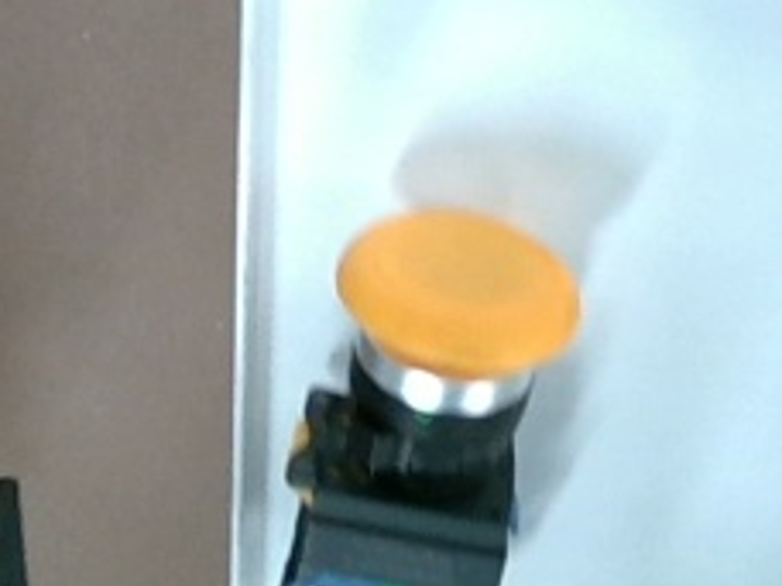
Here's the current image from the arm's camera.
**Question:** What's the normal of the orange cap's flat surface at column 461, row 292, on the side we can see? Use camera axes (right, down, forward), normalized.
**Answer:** [0.11, -0.56, -0.82]

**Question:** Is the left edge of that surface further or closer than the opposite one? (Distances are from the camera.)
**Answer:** closer

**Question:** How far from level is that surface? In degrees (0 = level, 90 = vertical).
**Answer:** 65 deg

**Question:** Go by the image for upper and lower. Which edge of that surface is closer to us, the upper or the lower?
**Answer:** lower

